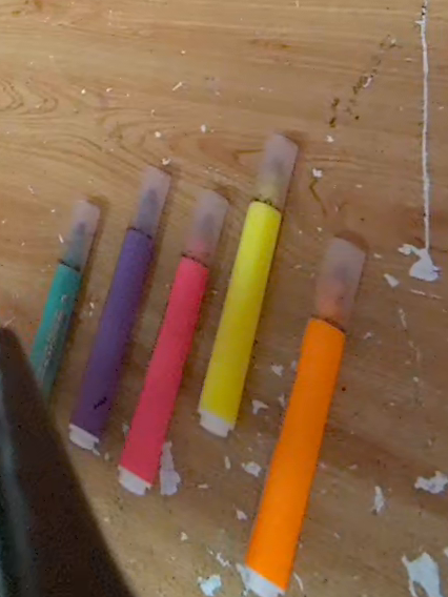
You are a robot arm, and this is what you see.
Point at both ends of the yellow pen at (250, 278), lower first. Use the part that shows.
(212, 433) and (284, 136)
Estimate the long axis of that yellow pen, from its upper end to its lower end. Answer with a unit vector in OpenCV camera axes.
[-0.32, 0.92, -0.22]
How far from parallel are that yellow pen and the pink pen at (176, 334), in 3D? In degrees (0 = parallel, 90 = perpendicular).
1 deg
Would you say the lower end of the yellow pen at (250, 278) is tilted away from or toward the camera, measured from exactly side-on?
toward the camera
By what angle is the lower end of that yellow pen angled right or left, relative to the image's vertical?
14 deg left
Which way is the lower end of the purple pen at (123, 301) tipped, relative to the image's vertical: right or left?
left
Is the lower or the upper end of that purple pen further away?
the upper end
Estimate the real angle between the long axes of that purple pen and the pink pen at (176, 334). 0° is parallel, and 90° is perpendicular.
3 deg
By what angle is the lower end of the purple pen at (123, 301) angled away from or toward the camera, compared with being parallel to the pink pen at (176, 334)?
3 deg toward the camera
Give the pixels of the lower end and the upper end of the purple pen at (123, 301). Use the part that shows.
(83, 447) and (160, 170)
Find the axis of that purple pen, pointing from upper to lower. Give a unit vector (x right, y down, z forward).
[-0.28, 0.93, -0.25]
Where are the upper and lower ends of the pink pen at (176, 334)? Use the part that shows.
(215, 194) and (131, 492)
